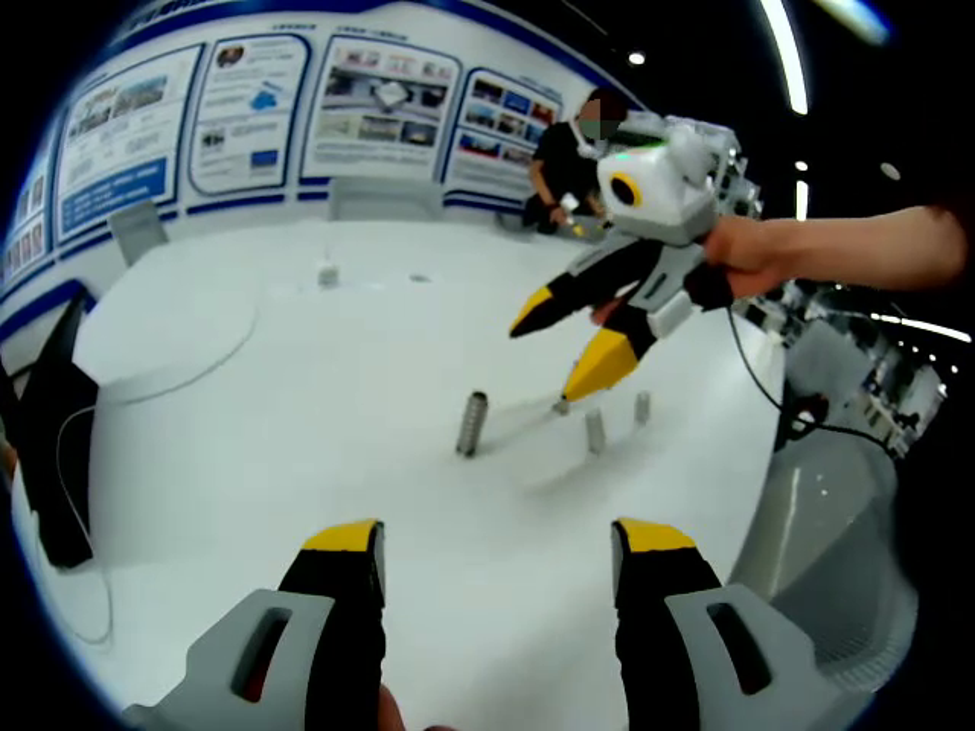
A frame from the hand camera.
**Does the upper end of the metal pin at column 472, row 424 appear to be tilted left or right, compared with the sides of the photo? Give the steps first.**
Ends: upper column 481, row 391; lower column 463, row 456
Result: right

